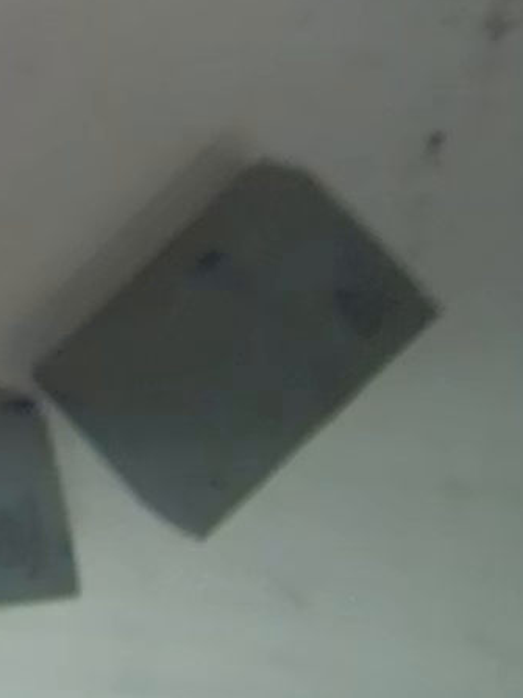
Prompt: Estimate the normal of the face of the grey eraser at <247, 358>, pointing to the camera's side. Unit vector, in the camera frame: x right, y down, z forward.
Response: [0.57, 0.18, -0.80]

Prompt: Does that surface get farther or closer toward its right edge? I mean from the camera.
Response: Farther

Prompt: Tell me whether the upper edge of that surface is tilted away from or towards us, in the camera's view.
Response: Towards

